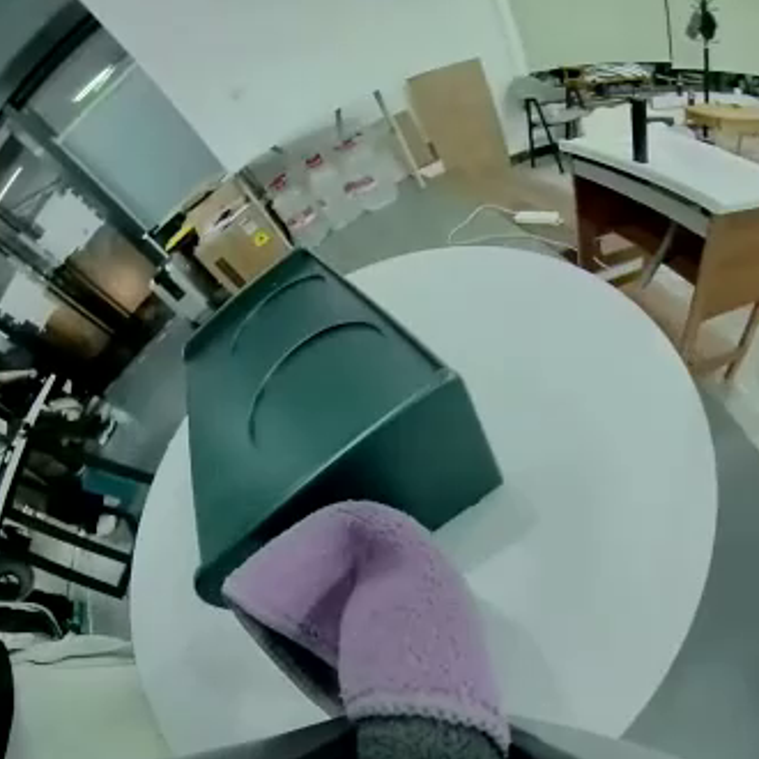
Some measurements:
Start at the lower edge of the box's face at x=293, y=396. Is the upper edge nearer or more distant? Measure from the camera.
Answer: more distant
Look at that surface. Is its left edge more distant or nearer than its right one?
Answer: more distant
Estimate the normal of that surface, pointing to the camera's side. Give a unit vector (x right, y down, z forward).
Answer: [-0.47, -0.66, -0.59]
